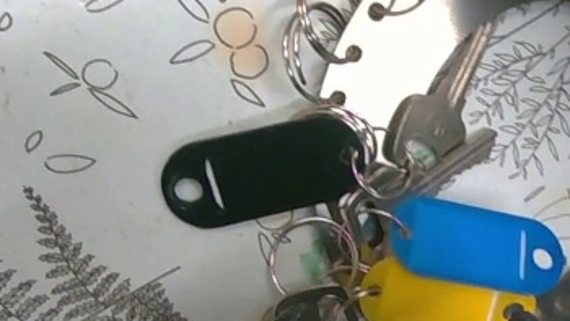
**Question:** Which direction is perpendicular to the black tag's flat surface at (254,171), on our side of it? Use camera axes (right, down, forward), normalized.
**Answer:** x=0.01, y=0.19, z=-0.98

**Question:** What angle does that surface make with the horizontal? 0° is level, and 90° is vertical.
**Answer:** 12°

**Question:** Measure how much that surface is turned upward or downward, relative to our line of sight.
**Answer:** Down by 12°

